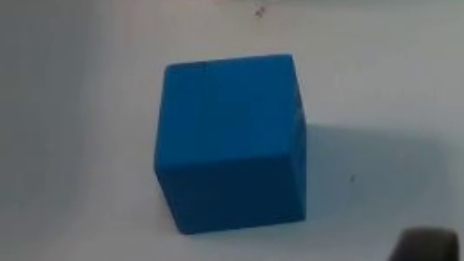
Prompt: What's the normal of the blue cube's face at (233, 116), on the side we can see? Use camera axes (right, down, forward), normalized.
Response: [-0.17, -0.58, -0.79]

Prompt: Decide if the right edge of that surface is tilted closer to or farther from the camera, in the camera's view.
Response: Closer.

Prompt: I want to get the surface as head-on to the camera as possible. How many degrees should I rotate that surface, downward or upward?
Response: Turn it 37 deg down.

